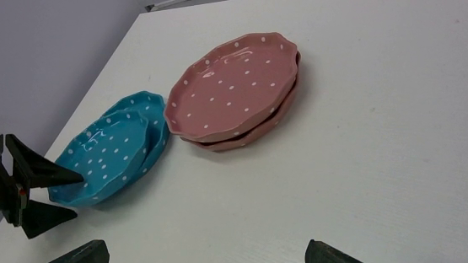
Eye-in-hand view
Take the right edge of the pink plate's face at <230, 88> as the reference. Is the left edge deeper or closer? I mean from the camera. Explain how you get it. Normal (right, down, forward): [-0.42, -0.65, -0.63]
Result: Deeper
